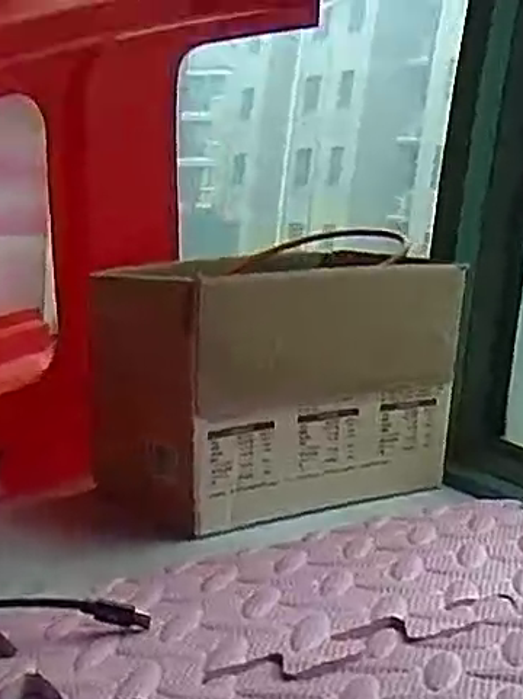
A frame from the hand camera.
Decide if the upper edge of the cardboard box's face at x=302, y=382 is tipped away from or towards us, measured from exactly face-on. towards
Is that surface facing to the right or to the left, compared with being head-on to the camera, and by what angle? right by 32°
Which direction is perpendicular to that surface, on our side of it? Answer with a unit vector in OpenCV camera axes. x=0.49, y=0.13, z=-0.86
